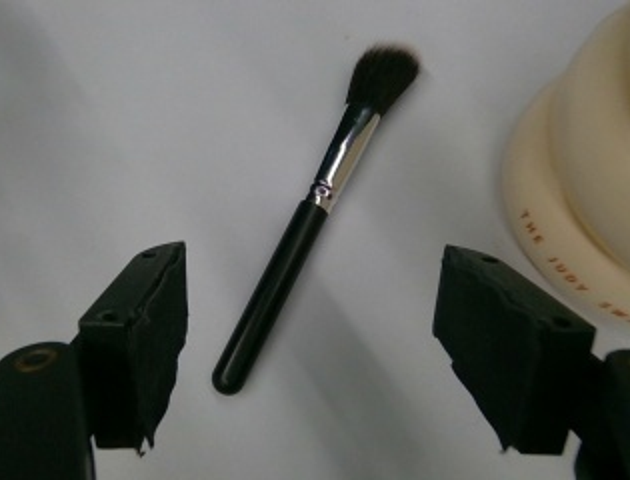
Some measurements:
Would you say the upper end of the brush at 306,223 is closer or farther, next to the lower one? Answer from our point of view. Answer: Farther
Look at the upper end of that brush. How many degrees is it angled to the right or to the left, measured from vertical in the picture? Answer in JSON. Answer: {"direction": "right", "degrees": 27}
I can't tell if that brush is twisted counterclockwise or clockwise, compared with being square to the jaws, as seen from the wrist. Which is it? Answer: CW
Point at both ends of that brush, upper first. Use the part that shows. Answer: 398,46 and 220,391
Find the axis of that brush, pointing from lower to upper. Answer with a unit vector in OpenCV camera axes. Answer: x=0.43, y=-0.86, z=0.28
